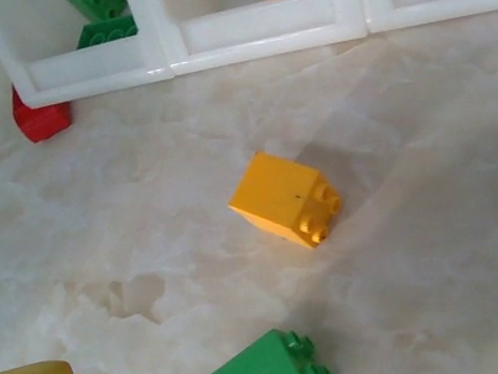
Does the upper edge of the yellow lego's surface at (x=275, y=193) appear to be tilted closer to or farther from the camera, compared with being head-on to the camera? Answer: farther
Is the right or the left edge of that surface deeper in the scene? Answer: left
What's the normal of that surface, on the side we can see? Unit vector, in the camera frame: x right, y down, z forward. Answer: [-0.45, -0.40, -0.80]
